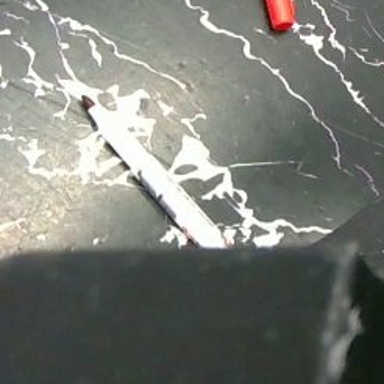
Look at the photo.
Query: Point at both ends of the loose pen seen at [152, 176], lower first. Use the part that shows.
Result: [218, 252] and [83, 96]
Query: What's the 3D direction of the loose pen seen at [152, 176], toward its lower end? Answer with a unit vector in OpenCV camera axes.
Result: x=0.63, y=0.77, z=-0.11
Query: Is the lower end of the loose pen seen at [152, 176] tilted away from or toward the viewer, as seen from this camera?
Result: Toward.
